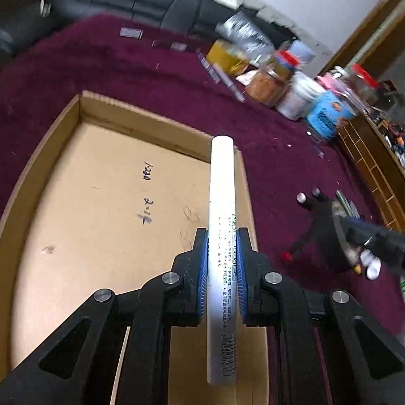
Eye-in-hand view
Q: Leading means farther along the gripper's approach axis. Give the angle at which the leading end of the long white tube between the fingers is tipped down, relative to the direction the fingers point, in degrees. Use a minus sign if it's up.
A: -47
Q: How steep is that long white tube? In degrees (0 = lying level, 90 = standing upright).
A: 10 degrees
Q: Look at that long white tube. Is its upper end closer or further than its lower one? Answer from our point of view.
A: Further
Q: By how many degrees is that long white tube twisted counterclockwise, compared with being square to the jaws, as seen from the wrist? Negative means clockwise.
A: 0
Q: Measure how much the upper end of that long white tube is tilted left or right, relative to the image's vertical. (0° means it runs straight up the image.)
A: 0 degrees
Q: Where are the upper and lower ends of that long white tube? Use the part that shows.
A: x=222, y=136 and x=223, y=385
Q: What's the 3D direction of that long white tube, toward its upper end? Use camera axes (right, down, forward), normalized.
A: [0.03, -0.93, 0.36]
